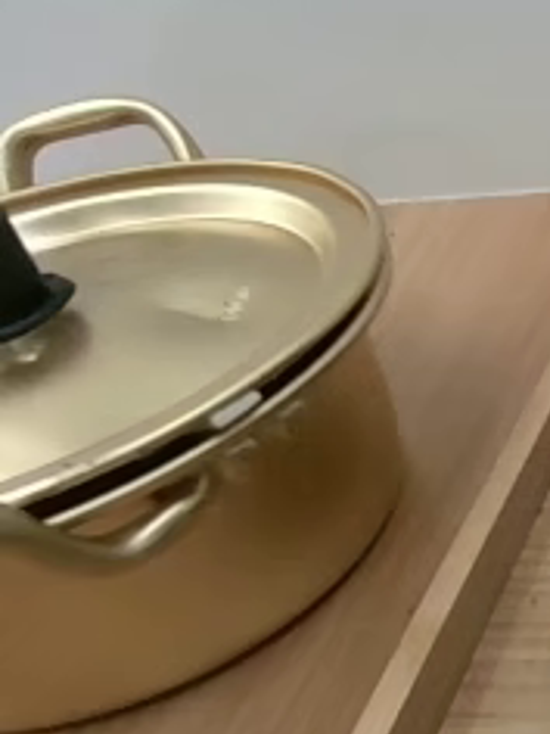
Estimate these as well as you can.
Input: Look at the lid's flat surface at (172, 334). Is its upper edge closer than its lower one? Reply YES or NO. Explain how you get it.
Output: Normal (right, down, forward): (-0.31, -0.82, -0.48)
Result: NO
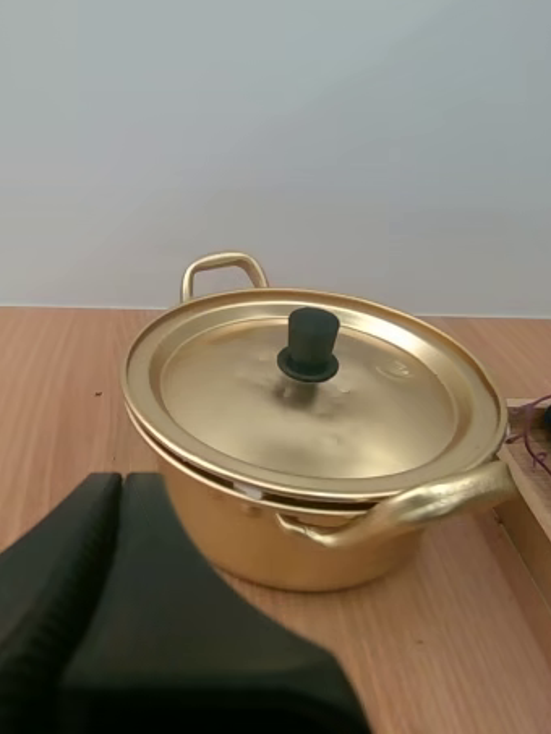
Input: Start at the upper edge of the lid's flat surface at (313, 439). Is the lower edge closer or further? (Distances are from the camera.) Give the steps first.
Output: Normal (right, down, forward): (0.09, -0.85, -0.51)
Result: closer
